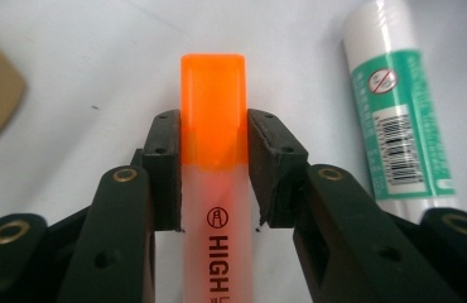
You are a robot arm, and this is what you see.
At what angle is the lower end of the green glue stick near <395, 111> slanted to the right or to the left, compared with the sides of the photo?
13° to the right.
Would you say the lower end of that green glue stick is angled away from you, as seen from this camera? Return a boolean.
False
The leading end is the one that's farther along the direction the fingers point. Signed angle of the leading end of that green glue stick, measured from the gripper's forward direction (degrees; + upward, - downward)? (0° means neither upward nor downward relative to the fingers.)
60
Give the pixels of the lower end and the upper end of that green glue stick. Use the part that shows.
<421, 221> and <370, 1>
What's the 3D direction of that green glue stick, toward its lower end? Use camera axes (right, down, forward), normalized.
x=0.09, y=0.97, z=-0.21
